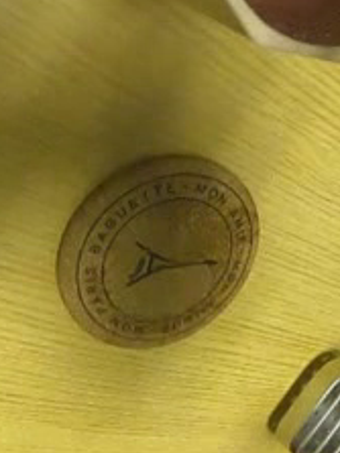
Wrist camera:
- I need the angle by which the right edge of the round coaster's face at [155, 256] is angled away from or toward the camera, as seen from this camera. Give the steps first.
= Normal (right, down, forward): [0.45, 0.42, -0.79]
Result: Away by 30°
